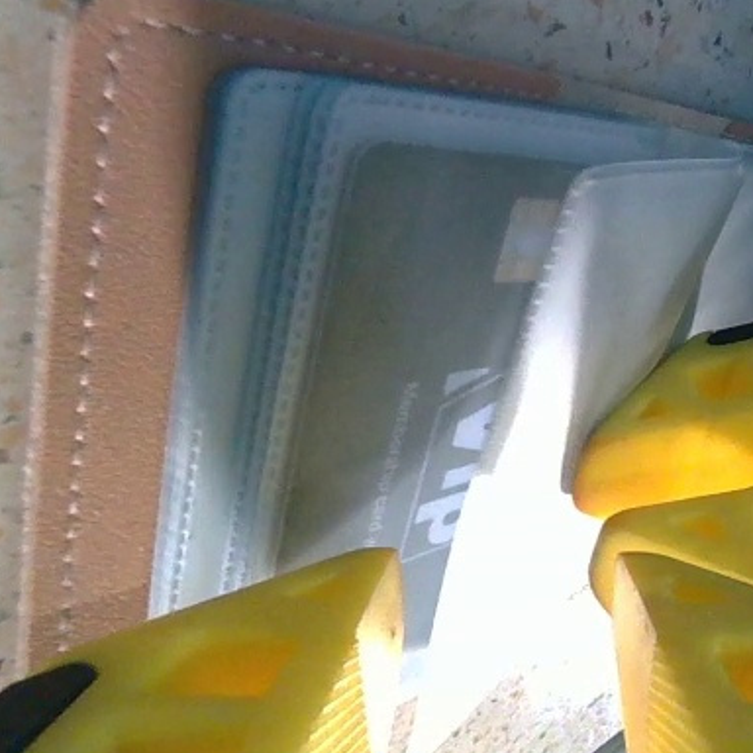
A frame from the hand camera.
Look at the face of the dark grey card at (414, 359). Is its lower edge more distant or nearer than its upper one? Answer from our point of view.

More distant

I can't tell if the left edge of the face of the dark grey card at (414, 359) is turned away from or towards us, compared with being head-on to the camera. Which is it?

Towards us

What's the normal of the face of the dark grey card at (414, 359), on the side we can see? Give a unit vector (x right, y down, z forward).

(0.50, 0.48, -0.72)

